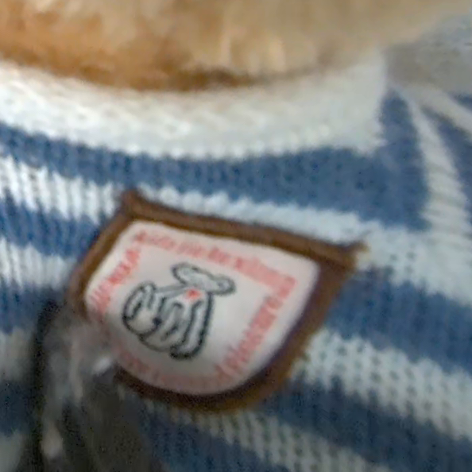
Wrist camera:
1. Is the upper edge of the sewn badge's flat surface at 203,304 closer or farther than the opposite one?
Closer.
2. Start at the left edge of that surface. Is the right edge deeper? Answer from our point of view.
Yes.
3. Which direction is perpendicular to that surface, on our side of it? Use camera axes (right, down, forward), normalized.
(0.35, 0.46, -0.81)
